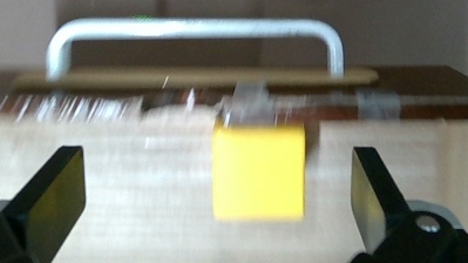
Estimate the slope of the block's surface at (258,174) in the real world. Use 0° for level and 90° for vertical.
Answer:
2°
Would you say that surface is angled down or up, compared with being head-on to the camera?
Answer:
down
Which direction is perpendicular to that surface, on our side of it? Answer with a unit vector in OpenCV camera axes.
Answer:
(-0.01, 0.40, -0.92)
